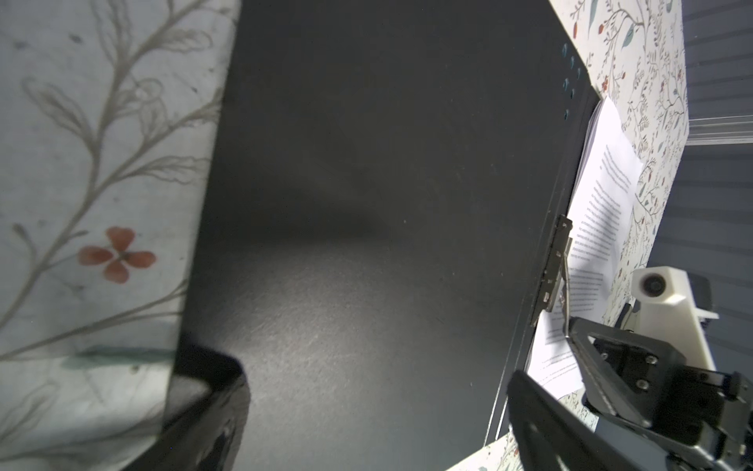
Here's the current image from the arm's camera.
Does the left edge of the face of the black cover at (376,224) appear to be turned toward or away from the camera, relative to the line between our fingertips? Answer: Toward.
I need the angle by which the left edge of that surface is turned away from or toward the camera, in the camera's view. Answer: Toward by 35°.
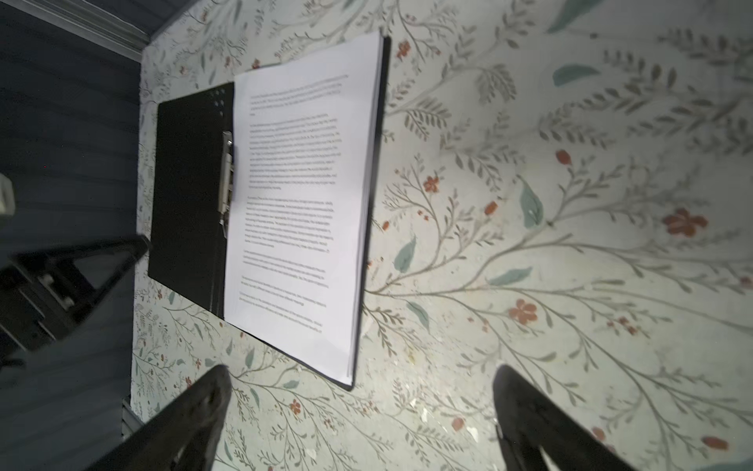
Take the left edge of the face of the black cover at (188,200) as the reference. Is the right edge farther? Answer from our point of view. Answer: Nope.
